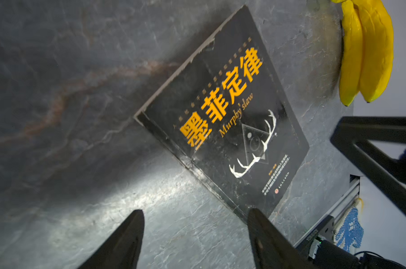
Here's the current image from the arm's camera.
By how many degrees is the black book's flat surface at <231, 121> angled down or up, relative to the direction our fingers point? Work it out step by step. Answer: Normal (right, down, forward): [0.51, 0.14, -0.85]
Fingers: [-0.07, -0.46, 0.89]
Result: Up by 18°.
